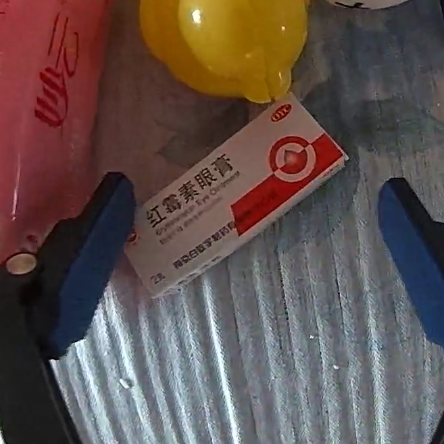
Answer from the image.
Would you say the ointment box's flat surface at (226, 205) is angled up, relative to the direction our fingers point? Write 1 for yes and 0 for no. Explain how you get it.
Normal (right, down, forward): [-0.17, 0.09, -0.98]
Fingers: [0.06, -0.58, 0.81]
Result: 1
